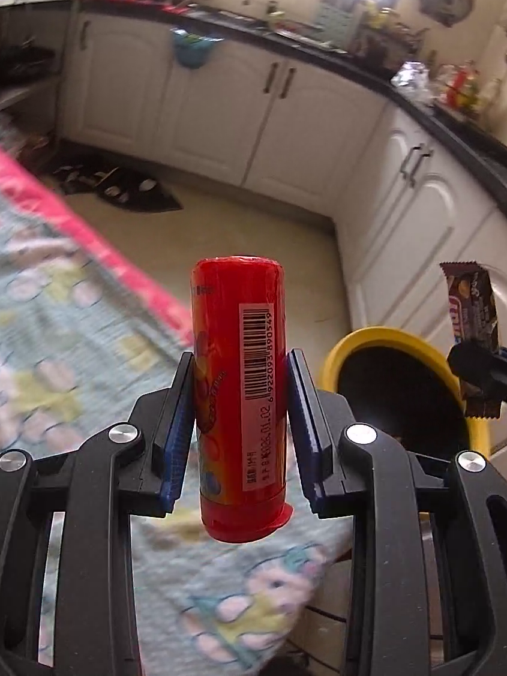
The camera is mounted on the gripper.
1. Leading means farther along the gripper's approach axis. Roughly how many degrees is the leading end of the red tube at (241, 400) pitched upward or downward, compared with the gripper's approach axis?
68° up
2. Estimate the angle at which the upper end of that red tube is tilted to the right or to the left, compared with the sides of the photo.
0°
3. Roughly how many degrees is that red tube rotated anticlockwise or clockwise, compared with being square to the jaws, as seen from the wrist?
0°
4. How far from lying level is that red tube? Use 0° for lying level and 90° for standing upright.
39°
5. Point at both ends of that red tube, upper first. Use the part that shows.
(241, 256) and (240, 542)
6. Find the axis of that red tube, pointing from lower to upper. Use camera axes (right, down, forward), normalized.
[0.00, -1.00, -0.05]
